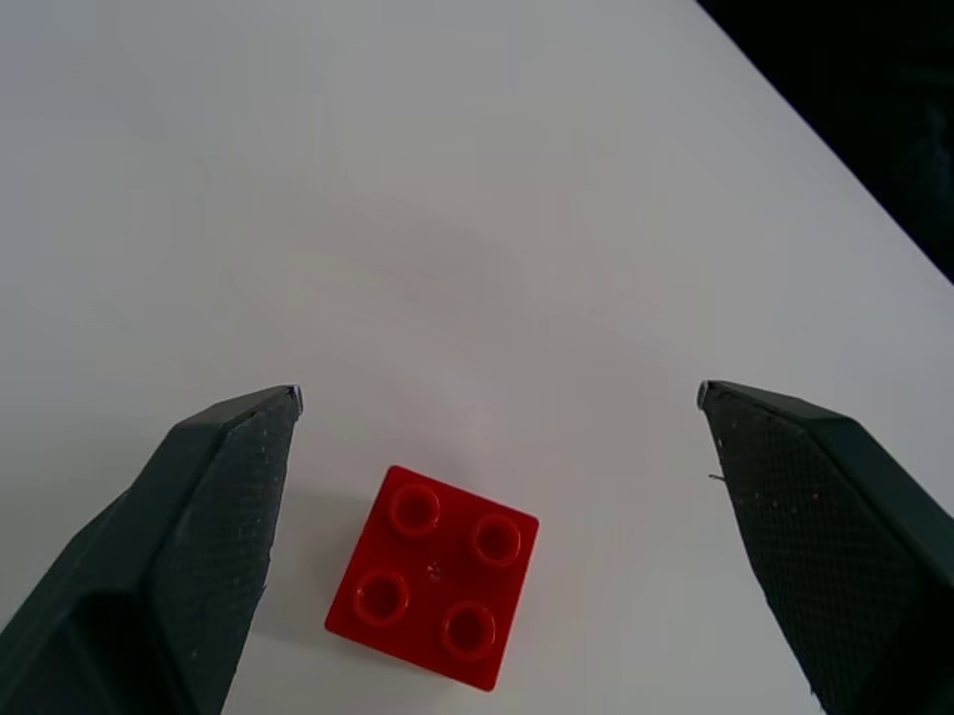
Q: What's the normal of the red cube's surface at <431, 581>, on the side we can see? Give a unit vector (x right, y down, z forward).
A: x=0.15, y=-0.40, z=-0.90
